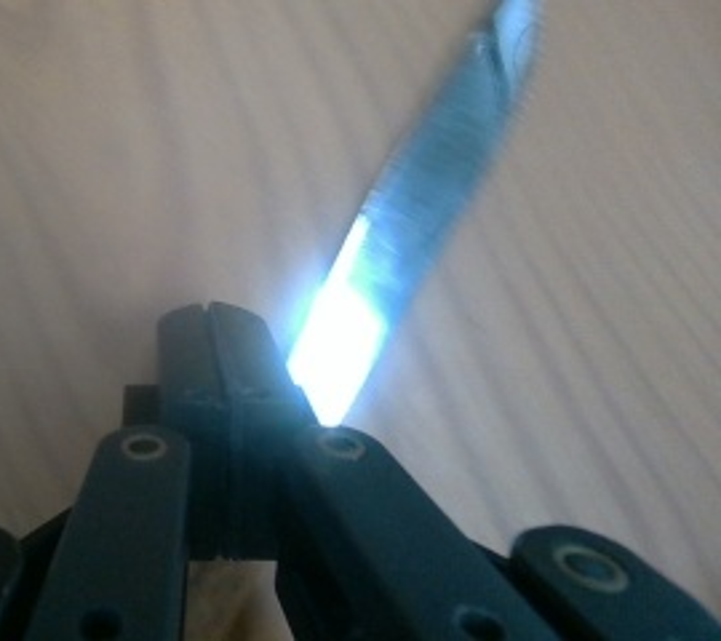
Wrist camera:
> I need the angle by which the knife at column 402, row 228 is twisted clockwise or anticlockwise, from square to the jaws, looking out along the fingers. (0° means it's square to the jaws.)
33° clockwise
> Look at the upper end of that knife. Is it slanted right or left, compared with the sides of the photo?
right
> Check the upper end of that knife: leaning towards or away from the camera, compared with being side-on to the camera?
away from the camera
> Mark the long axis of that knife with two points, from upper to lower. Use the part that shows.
column 536, row 0 and column 295, row 408
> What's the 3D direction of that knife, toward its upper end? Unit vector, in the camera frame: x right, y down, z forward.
(0.48, -0.85, 0.23)
